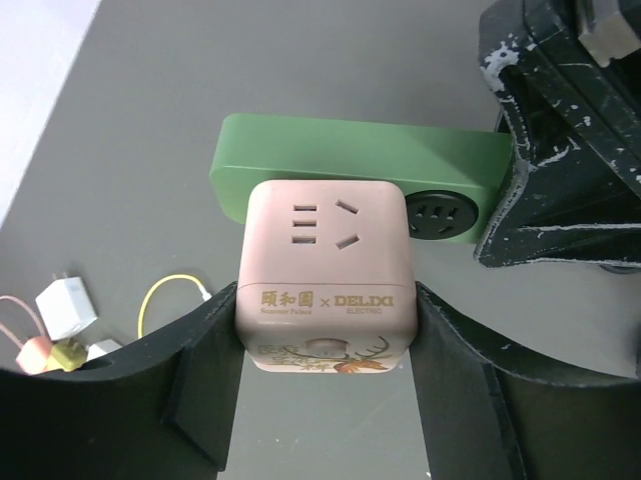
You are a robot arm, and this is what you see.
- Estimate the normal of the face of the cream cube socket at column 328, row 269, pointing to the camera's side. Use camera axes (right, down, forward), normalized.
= [0.00, -0.51, -0.86]
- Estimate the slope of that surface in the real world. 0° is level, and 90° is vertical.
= 41°
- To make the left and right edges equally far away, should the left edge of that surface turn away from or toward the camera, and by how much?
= turn it 1° away from the camera
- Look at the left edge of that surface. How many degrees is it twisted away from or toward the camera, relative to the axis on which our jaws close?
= 2° toward the camera
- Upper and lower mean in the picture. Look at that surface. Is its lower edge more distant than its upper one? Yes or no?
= no
